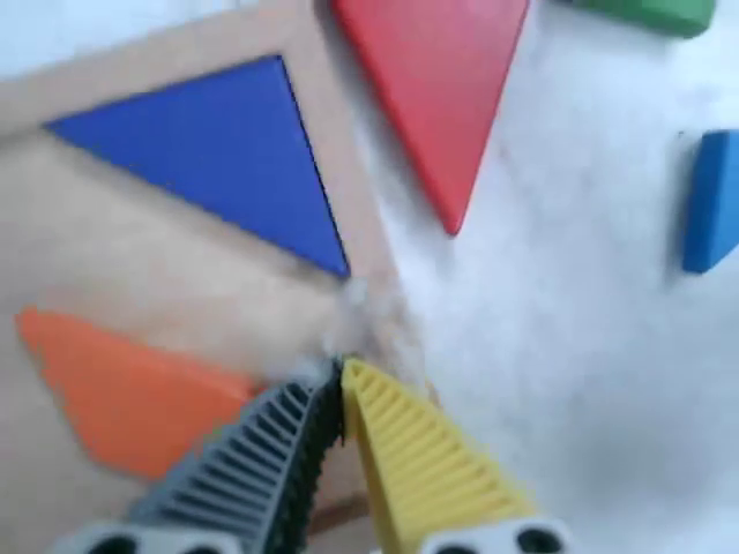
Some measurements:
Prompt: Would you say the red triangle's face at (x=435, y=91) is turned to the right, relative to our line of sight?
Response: Yes.

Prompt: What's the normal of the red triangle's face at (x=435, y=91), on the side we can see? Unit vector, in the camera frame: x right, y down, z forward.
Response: [0.10, 0.09, -0.99]

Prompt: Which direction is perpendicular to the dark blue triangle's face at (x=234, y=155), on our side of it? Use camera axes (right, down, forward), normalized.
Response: [0.09, 0.11, -0.99]

